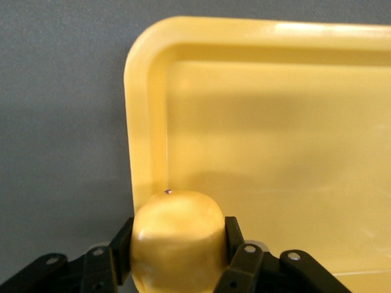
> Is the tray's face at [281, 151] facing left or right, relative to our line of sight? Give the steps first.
Normal (right, down, forward): (0.12, 0.31, -0.94)
Result: Right
